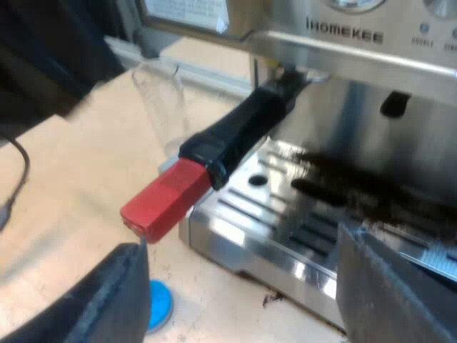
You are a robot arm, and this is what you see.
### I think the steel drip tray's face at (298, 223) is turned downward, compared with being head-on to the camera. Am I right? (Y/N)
N

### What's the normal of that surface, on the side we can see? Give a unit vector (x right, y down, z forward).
x=-0.15, y=-0.74, z=-0.65

